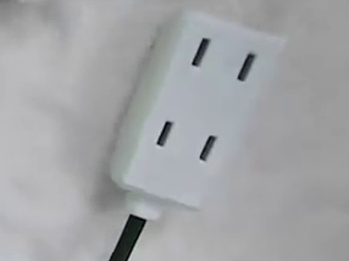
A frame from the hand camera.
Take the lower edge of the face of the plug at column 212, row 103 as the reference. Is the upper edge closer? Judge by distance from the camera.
Yes.
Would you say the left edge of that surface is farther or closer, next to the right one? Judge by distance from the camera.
Closer.
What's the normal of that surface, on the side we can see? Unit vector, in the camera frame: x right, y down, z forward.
[0.19, 0.22, -0.96]
